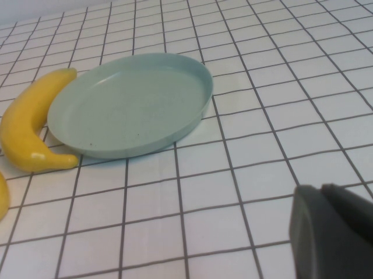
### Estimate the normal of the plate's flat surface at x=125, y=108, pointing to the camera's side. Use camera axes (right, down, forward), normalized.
x=-0.15, y=-0.75, z=-0.64

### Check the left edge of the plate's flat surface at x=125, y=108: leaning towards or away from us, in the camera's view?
away

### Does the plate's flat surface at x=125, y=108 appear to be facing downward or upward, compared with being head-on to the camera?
up

